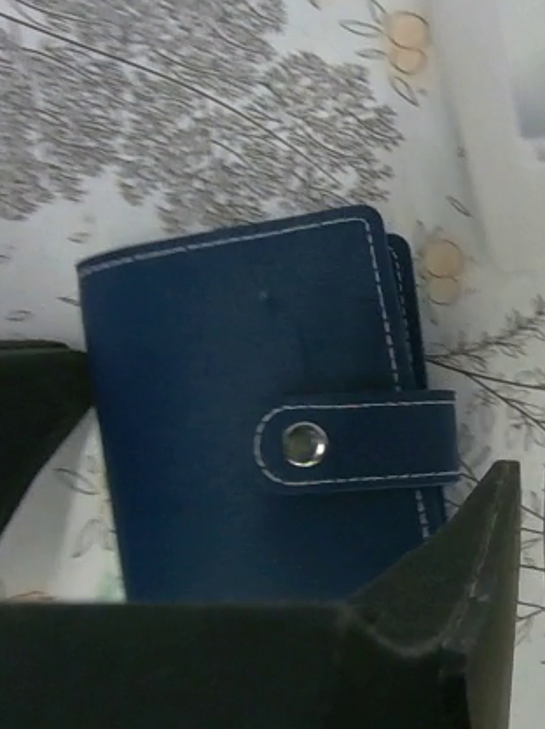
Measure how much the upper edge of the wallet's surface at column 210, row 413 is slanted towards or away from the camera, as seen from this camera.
Towards the camera by 4°.

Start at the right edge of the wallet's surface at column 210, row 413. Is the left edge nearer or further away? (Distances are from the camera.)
Further away.

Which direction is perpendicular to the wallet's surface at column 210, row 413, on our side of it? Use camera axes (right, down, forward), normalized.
x=-0.42, y=0.00, z=-0.91

